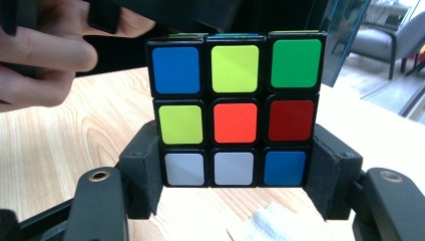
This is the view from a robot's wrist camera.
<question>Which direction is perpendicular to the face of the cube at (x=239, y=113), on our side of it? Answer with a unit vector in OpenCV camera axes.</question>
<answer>x=-0.04, y=0.35, z=-0.94</answer>
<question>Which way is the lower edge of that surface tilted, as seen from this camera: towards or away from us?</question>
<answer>Away from us.</answer>
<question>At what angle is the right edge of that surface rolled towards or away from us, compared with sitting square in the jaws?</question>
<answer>Towards us by 3°.</answer>
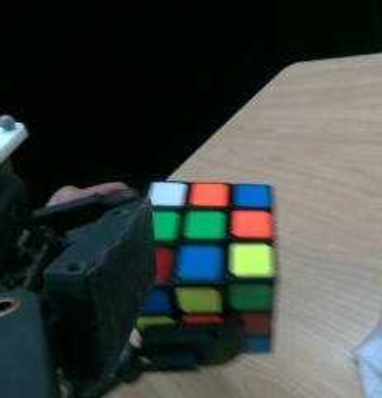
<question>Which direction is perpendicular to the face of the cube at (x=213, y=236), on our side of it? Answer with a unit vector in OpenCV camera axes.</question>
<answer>x=-0.11, y=-0.71, z=-0.69</answer>
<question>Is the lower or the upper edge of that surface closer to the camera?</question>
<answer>The lower edge.</answer>
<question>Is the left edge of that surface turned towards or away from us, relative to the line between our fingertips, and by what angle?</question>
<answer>0°.</answer>
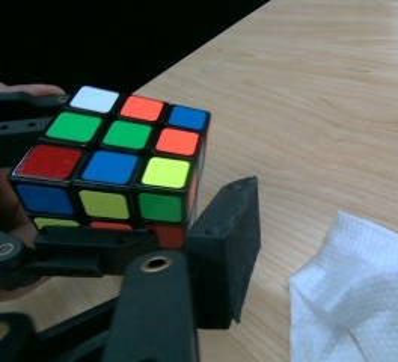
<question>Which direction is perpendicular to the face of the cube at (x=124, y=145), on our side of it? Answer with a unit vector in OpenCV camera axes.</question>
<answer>x=-0.02, y=-0.65, z=-0.76</answer>
